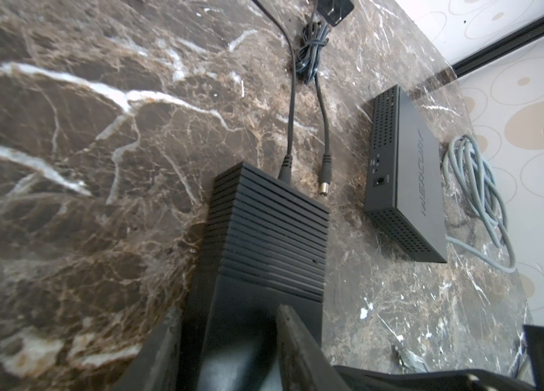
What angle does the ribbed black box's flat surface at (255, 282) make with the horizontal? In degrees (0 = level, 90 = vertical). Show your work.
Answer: Normal (right, down, forward): [0.63, -0.22, -0.75]
Up: [0.66, -0.22, -0.71]
Result: 3°.
